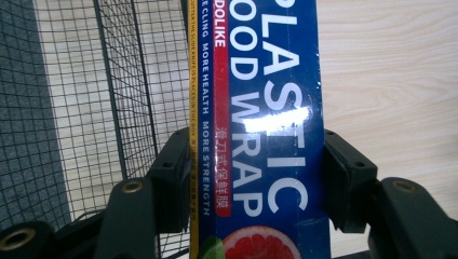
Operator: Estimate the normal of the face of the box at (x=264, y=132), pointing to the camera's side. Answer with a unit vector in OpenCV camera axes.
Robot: [0.19, -0.13, -0.97]
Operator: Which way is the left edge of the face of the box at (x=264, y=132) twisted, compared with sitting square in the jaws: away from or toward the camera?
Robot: Toward the camera
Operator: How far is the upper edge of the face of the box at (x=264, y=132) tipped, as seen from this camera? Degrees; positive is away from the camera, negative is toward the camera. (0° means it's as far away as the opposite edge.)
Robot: 7
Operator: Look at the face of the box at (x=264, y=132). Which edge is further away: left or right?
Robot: The right edge
